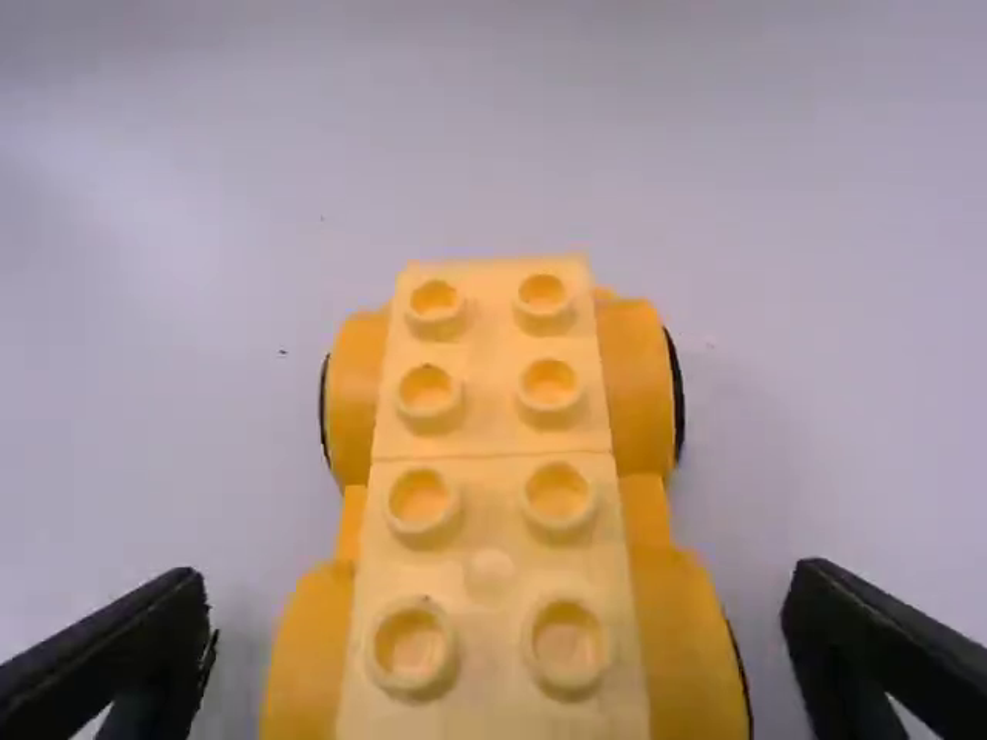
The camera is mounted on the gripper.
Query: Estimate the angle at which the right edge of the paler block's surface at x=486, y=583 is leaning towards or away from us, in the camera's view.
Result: towards by 6°
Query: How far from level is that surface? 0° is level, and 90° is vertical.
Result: 1°
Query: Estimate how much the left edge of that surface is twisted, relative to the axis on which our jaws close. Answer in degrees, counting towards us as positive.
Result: -4
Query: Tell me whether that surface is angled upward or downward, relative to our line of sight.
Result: up
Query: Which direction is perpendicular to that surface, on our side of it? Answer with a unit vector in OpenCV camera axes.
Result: x=-0.08, y=-0.60, z=-0.79
